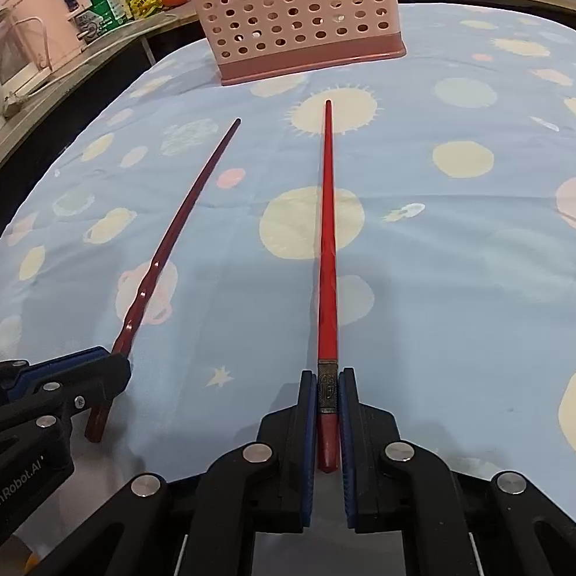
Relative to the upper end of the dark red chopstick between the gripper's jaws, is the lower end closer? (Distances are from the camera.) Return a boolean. true
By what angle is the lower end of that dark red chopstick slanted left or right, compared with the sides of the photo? 0 degrees
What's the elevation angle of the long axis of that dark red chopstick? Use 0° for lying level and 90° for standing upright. 1 degree
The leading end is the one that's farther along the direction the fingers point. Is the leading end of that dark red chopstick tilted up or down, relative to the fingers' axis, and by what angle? 41 degrees up
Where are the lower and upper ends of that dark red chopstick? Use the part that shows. (x=328, y=472) and (x=328, y=99)
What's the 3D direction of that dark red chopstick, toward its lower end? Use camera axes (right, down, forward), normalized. x=-0.06, y=0.82, z=-0.57
